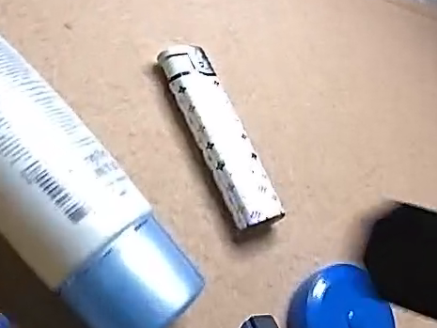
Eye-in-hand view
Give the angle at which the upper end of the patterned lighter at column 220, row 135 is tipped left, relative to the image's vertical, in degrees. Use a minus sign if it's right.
26
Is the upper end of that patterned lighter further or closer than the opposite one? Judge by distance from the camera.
Further
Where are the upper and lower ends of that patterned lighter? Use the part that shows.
column 175, row 43 and column 263, row 228
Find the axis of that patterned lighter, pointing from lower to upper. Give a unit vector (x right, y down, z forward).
[-0.41, -0.88, 0.26]
